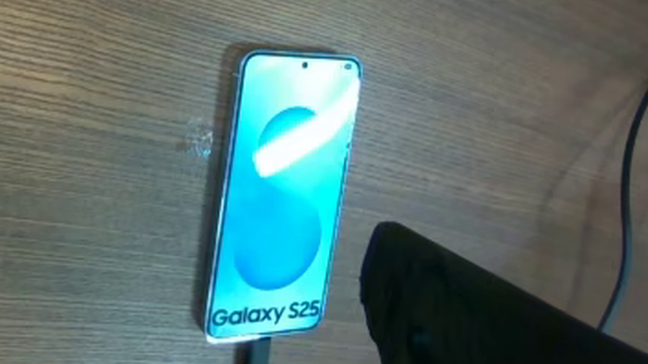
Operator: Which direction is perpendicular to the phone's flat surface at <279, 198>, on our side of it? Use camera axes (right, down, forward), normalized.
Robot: (0.61, 0.32, -0.73)
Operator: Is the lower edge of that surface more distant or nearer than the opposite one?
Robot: more distant
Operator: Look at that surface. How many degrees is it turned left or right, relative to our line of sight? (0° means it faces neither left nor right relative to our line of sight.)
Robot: right by 36°
